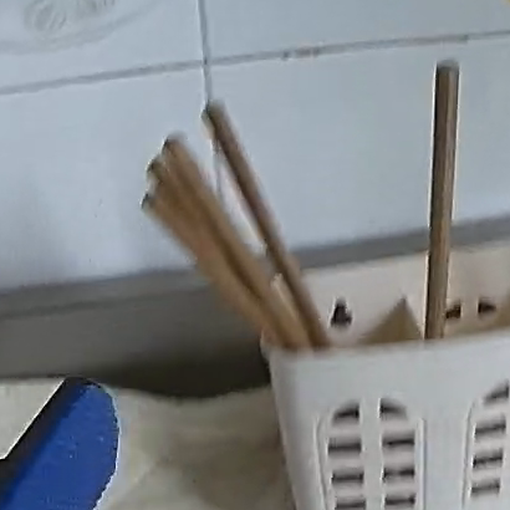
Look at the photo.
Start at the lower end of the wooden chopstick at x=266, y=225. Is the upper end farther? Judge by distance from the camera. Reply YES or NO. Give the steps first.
Ends: upper x=210, y=102; lower x=325, y=348
Axis, lower to upper (right, down, forward): (-0.40, -0.83, -0.38)
Result: NO
